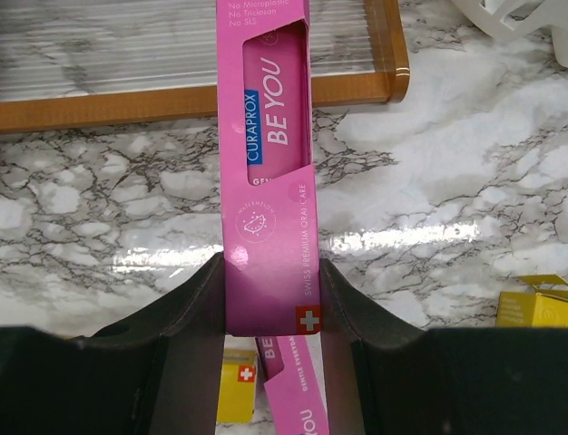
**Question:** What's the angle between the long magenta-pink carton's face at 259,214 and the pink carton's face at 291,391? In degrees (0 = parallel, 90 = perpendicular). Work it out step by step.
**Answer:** Normal (right, down, forward): (-0.02, -0.12, -0.99)
Other normal: (0.04, -0.16, -0.99)
Result: 4 deg

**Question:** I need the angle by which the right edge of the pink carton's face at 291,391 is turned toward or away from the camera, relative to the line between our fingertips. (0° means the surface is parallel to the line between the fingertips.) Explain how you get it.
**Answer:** Normal (right, down, forward): (0.04, -0.16, -0.99)
Line between the fingertips: (1.00, 0.00, -0.03)
Result: away by 4 deg

